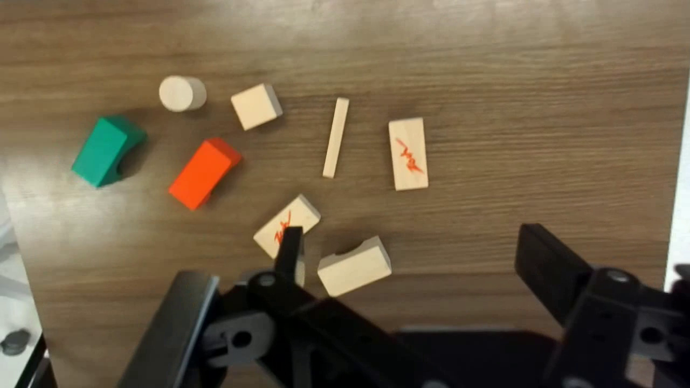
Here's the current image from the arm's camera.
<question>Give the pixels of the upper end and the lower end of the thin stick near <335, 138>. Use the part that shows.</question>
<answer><343, 97> and <327, 177></answer>
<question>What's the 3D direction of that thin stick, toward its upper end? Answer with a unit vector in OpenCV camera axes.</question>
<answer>(0.20, -0.94, -0.28)</answer>
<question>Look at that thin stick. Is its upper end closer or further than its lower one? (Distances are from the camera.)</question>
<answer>Closer</answer>
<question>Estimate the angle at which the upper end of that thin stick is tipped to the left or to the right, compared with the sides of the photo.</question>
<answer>11 degrees right</answer>
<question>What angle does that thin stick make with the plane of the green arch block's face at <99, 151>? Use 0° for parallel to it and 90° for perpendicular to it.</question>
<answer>1 degree</answer>
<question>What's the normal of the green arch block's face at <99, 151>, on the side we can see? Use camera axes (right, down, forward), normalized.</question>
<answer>(-0.13, 0.23, -0.96)</answer>
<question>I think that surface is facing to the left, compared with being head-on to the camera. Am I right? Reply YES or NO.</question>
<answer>YES</answer>
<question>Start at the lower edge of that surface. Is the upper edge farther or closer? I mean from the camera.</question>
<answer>Closer</answer>
